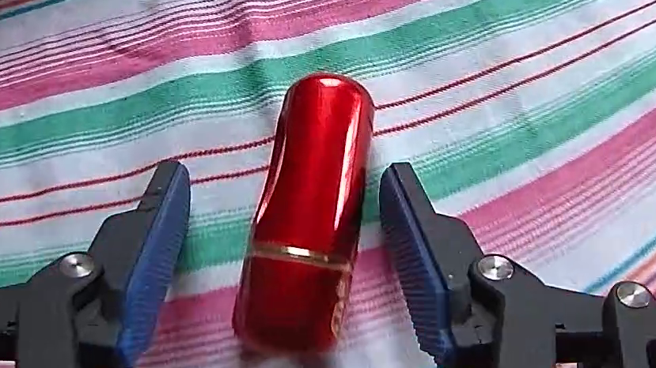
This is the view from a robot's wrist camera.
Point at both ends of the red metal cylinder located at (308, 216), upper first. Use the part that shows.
(334, 75) and (279, 355)

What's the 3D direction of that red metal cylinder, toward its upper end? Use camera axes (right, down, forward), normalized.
(0.16, -0.94, 0.29)

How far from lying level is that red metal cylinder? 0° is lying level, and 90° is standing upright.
2 degrees

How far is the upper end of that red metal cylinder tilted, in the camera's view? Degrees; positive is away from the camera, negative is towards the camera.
14

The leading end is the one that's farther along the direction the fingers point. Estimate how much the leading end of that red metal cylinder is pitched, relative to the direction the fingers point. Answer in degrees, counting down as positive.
-42

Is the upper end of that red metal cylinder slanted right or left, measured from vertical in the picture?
Right

